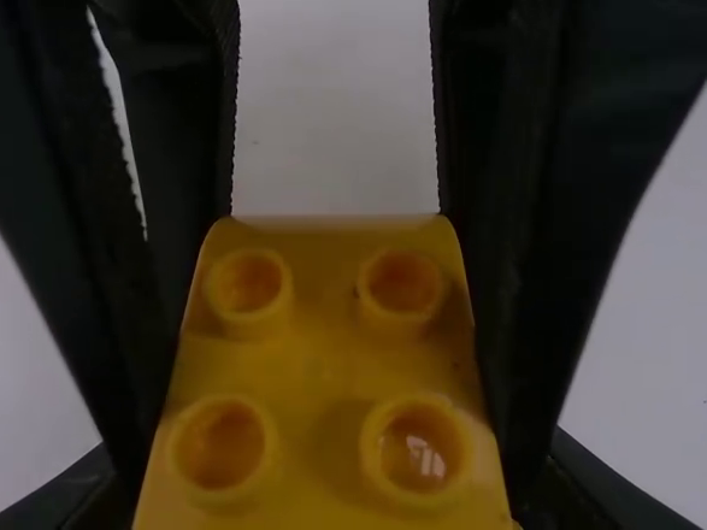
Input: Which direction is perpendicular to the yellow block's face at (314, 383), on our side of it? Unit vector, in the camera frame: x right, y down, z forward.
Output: x=0.02, y=-0.47, z=-0.88
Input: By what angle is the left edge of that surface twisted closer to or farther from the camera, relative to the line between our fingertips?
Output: 1° farther.
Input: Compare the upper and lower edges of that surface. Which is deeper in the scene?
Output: Upper.
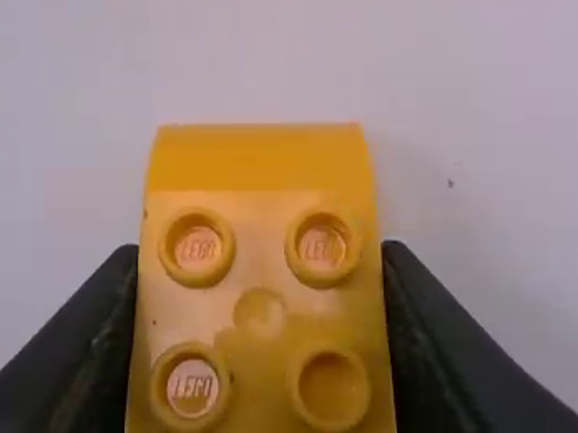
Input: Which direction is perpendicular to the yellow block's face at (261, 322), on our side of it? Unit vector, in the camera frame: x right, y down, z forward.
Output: x=0.01, y=-0.14, z=-0.99
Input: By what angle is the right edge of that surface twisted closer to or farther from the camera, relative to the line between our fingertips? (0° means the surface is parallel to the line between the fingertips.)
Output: 1° closer.
